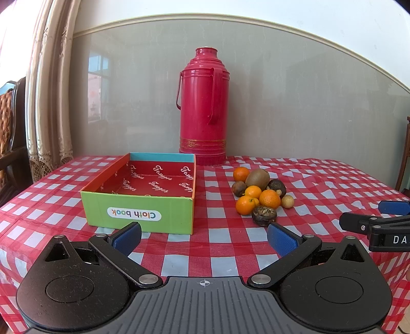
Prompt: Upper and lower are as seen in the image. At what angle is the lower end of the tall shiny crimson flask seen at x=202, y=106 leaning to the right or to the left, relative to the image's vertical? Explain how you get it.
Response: Ends: lower x=201, y=165; upper x=203, y=47
Result: 1° to the left

